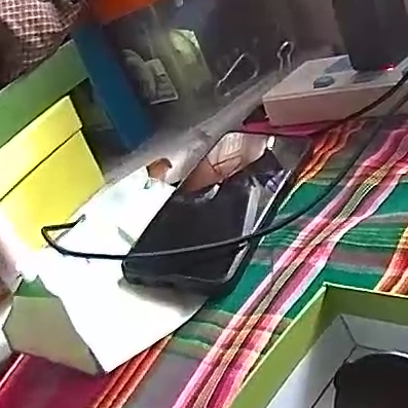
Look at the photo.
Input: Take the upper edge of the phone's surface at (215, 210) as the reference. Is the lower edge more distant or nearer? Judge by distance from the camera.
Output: Nearer.
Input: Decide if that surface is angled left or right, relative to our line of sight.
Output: Left.
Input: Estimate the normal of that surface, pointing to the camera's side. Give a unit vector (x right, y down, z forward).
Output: (-0.16, -0.82, -0.55)
